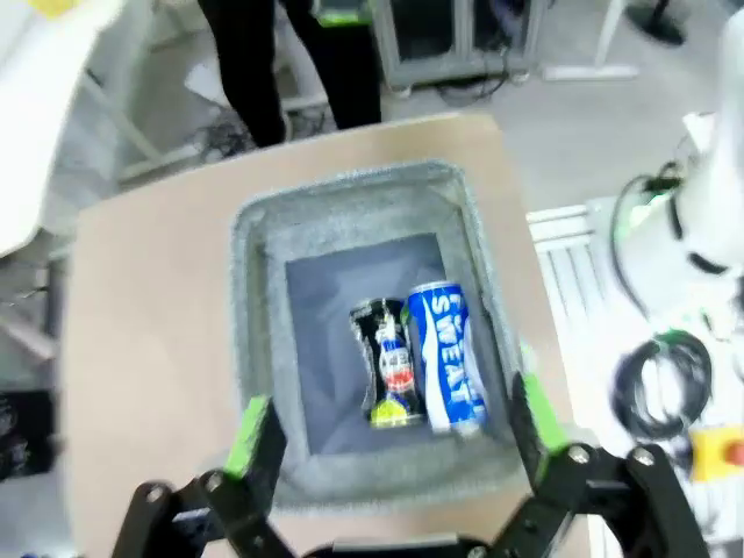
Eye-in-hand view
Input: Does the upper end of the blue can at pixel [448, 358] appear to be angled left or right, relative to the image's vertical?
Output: Left.
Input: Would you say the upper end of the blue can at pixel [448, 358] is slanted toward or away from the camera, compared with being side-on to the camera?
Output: Away from the camera.
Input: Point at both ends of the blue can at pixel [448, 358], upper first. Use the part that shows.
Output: [433, 282] and [461, 434]
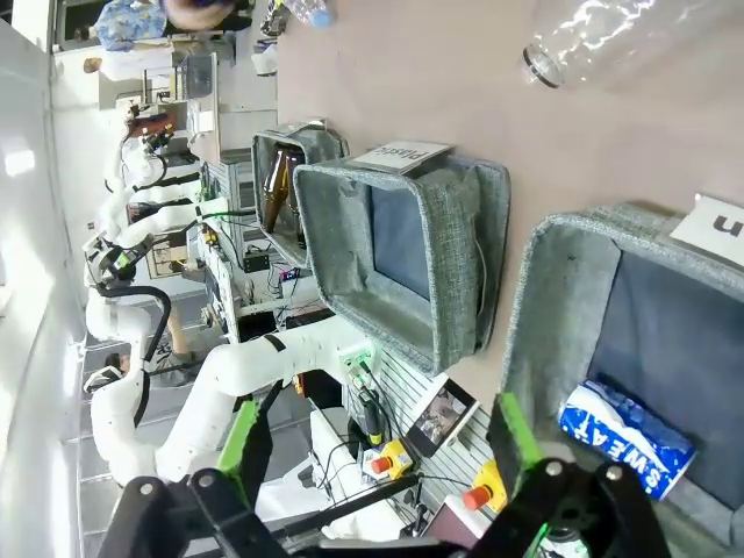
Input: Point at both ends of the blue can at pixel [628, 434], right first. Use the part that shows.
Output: [684, 472] and [570, 396]
